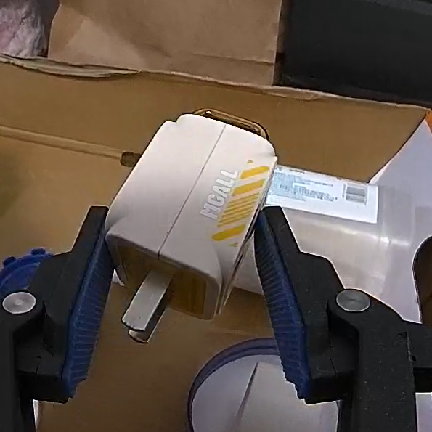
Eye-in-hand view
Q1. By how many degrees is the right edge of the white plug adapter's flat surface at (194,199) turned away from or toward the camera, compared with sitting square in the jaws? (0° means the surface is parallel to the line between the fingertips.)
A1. toward the camera by 2°

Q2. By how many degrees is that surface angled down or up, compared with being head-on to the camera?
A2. up by 27°

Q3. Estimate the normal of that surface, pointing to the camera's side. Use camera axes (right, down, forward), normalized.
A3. [0.03, -0.42, -0.91]

